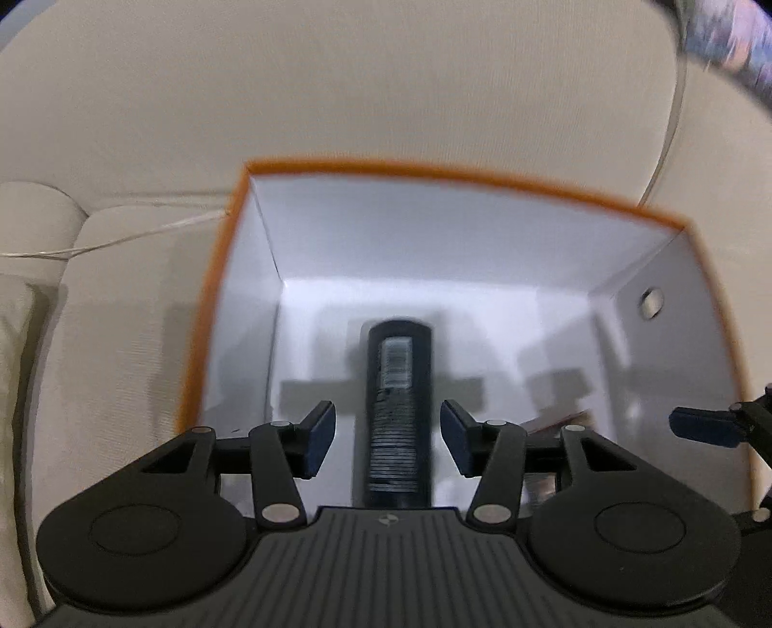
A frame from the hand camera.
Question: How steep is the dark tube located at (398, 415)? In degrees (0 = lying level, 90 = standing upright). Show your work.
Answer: Ends: upper (399, 319); lower (396, 509)
Axis, lower to upper (right, down, forward): x=0.03, y=-0.90, z=0.43
Up: x=0.04, y=-0.45, z=-0.89
Result: 2 degrees

